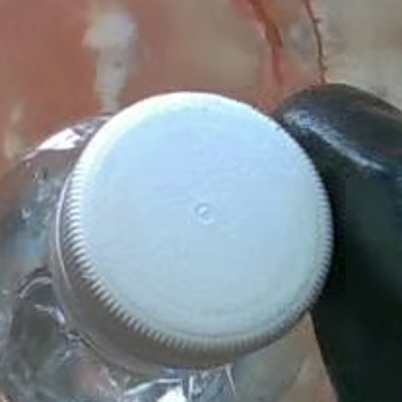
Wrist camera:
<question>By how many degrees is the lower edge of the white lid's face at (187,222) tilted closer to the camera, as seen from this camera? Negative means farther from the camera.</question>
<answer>15</answer>
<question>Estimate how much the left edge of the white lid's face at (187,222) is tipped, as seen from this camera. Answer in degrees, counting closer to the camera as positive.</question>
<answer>15</answer>
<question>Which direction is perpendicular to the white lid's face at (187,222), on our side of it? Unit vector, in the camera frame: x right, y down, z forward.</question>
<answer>(0.27, -0.27, -0.92)</answer>
